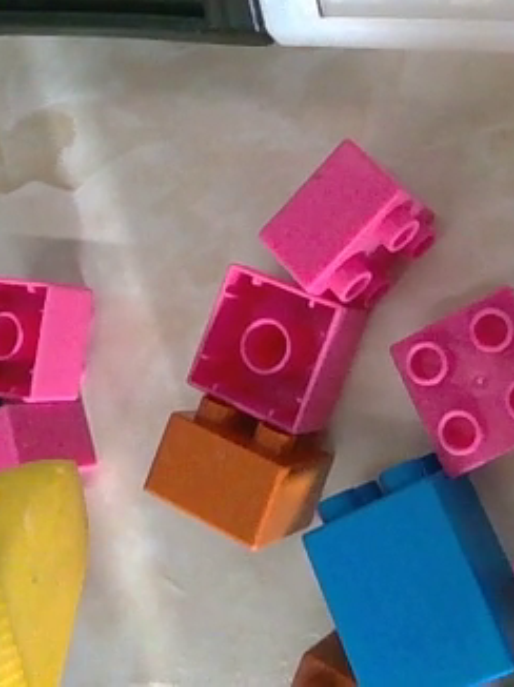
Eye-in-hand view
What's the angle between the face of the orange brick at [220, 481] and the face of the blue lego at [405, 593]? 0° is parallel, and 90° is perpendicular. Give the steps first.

Normal (right, down, forward): (-0.43, -0.03, -0.90)
Other normal: (-0.44, -0.04, -0.90)
Result: 1°

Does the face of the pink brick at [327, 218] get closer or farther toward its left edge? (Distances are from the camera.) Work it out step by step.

Normal (right, down, forward): (-0.44, -0.03, -0.90)
Result: Farther

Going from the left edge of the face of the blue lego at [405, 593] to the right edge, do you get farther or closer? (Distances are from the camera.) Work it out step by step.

Normal (right, down, forward): (-0.44, -0.04, -0.90)
Result: Closer

